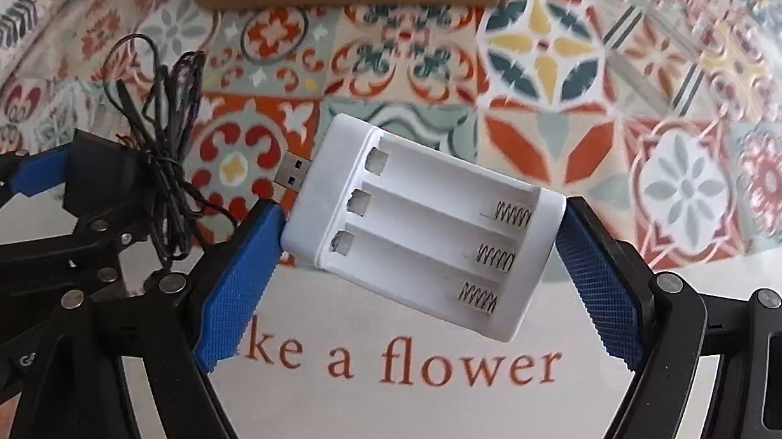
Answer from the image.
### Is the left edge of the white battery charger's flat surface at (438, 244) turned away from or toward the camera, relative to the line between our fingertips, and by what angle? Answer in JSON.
{"direction": "away", "degrees": 5}

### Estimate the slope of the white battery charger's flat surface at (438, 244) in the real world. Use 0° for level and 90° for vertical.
11°

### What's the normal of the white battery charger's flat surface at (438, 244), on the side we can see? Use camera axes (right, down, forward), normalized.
(-0.15, -0.03, -0.99)

